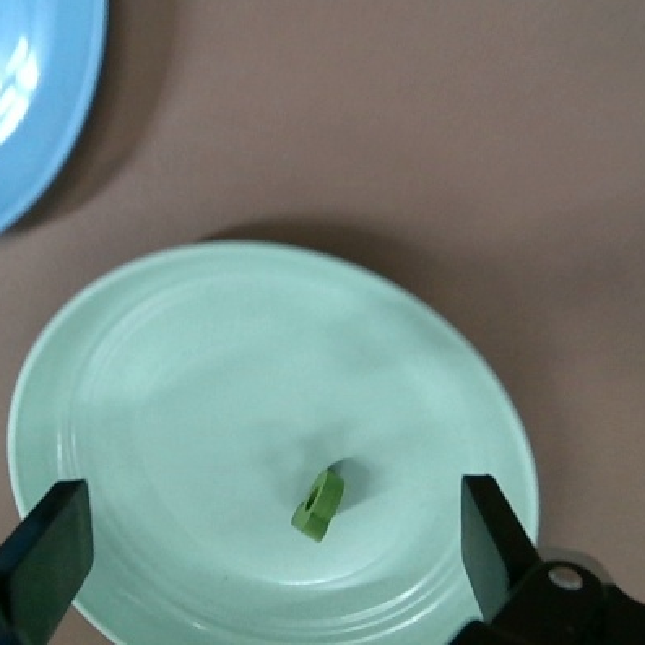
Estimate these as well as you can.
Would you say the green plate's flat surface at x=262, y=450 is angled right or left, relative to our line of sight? Left.
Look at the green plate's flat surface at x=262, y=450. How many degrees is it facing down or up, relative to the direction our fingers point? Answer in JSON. {"direction": "down", "degrees": 10}
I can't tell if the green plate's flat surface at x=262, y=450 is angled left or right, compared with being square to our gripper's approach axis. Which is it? Left.
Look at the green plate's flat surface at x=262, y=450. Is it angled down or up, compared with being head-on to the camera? Down.
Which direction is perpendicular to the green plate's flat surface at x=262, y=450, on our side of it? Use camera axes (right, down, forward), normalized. (-0.16, 0.38, -0.91)
